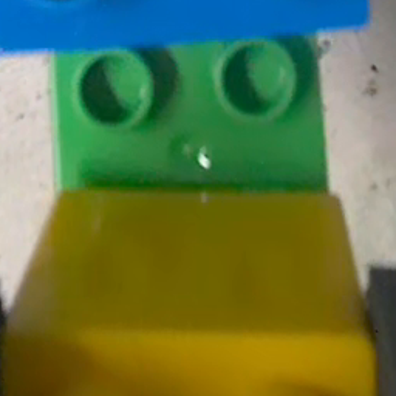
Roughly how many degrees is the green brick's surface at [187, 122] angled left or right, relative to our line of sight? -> Right by 2°.
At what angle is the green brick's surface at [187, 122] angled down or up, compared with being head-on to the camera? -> Down by 30°.
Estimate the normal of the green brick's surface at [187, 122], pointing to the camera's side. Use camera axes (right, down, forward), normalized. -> [0.04, 0.54, -0.84]
